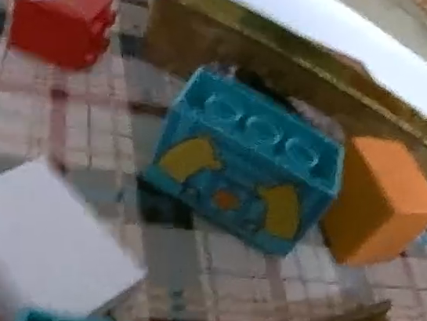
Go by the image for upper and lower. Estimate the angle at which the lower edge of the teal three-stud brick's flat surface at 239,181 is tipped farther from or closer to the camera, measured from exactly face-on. farther from the camera by 36 deg
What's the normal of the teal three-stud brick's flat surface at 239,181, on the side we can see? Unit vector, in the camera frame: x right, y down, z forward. [-0.26, 0.55, -0.80]
